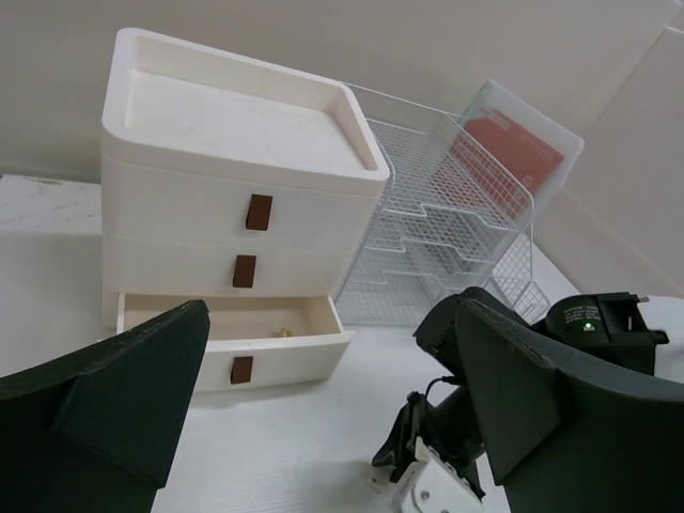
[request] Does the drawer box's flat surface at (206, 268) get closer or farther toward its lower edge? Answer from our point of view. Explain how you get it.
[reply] Normal (right, down, forward): x=0.28, y=0.66, z=-0.70
Result: farther
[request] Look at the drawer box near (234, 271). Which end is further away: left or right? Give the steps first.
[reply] Ends: left (100, 264); right (352, 278)
Axis, right to left (right, down, forward): x=-0.90, y=-0.07, z=-0.43
Result: right
